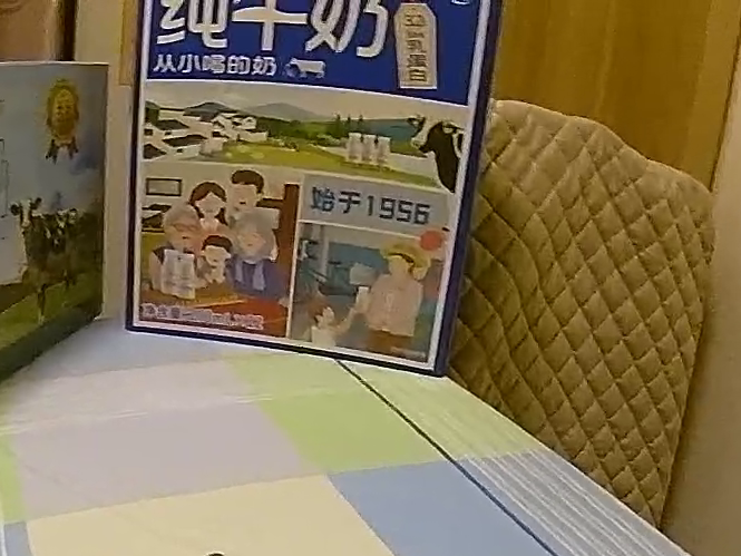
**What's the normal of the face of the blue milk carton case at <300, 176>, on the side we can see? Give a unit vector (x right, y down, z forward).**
(-0.15, 0.19, -0.97)

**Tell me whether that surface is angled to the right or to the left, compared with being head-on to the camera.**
To the left

